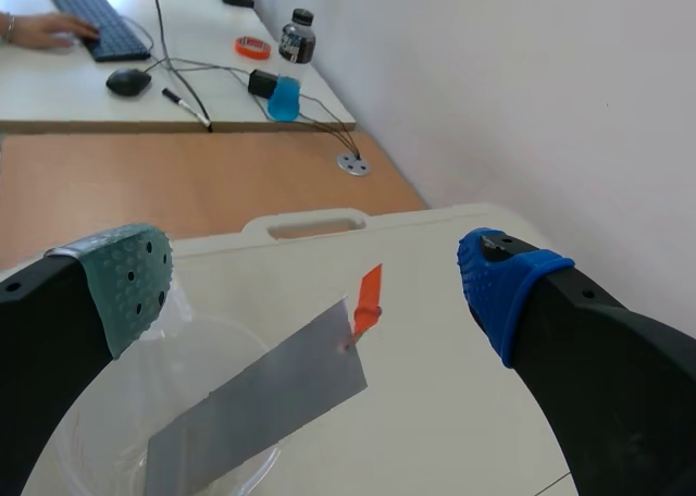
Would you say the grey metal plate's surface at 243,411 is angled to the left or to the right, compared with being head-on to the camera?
left
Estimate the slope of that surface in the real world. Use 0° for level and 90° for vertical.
58°
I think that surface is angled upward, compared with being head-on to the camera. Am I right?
yes
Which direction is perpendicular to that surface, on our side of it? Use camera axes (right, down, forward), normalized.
(-0.66, -0.43, -0.62)
